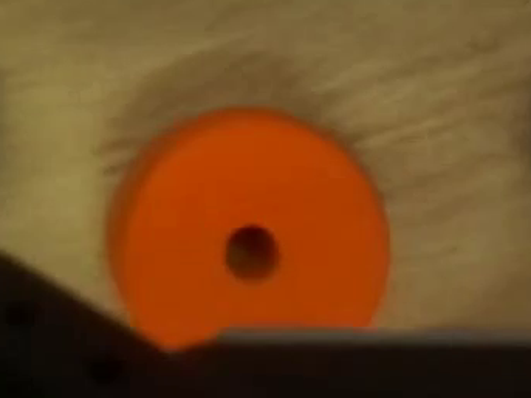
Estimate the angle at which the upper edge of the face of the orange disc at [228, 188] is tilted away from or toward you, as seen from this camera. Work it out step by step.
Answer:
Normal (right, down, forward): x=0.24, y=0.23, z=-0.94
Result: Toward by 13 degrees
